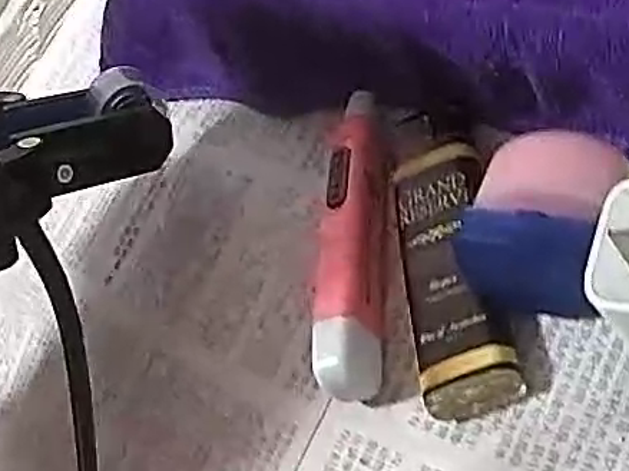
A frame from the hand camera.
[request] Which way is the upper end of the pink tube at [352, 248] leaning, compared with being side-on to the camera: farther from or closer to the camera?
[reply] farther
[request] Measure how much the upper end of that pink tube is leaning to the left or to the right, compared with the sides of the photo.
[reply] right by 3 degrees
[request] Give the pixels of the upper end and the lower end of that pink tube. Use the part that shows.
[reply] [364, 96] and [350, 401]
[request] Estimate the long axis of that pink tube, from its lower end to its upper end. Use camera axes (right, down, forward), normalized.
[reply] (0.08, -0.81, 0.58)
